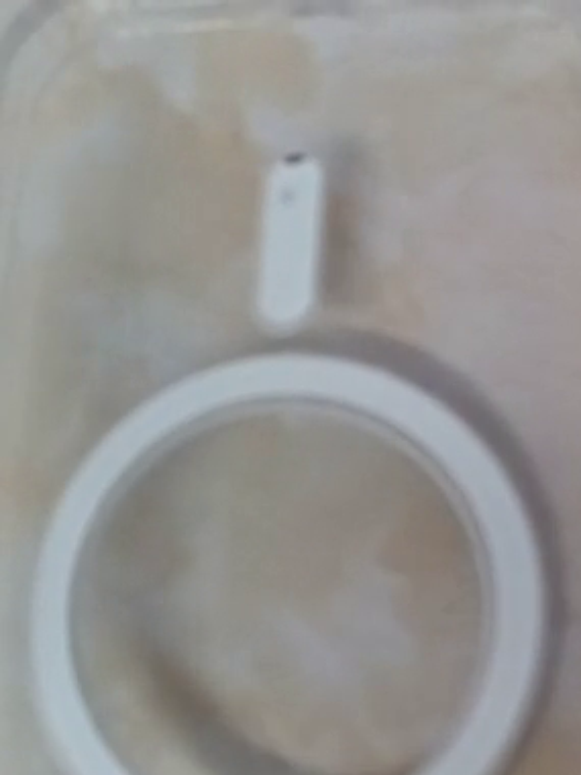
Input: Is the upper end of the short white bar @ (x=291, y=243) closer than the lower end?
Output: no
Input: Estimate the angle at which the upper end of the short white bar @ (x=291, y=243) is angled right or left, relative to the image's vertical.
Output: 3° right
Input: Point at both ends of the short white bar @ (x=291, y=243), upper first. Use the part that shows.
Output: (x=297, y=153) and (x=286, y=333)
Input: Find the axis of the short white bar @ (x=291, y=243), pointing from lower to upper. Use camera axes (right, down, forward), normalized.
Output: (0.03, -0.95, 0.31)
